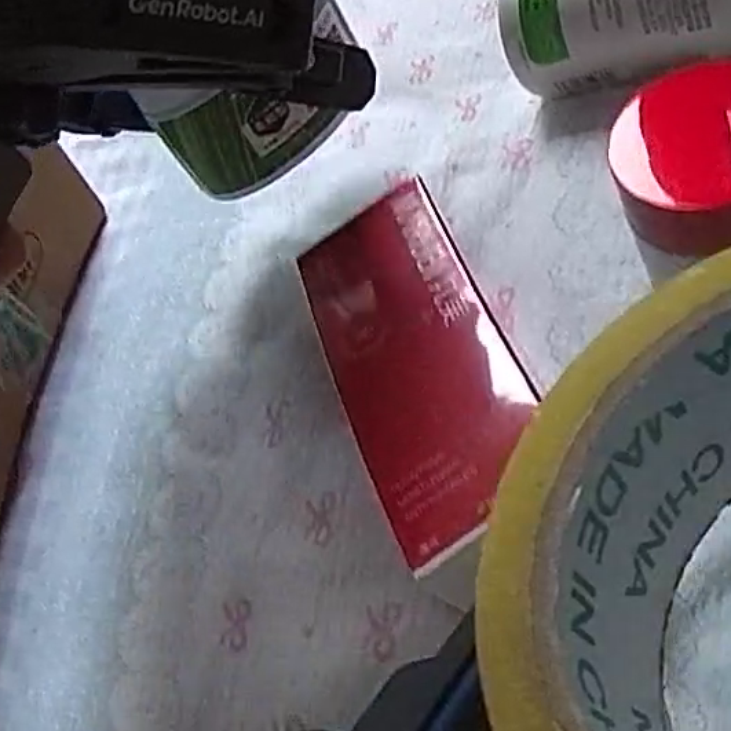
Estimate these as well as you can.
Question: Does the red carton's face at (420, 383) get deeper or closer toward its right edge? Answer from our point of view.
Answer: closer

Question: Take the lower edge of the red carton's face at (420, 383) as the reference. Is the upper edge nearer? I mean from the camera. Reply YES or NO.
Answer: NO

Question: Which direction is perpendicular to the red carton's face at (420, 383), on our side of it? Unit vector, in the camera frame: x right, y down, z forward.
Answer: x=-0.54, y=-0.50, z=-0.68

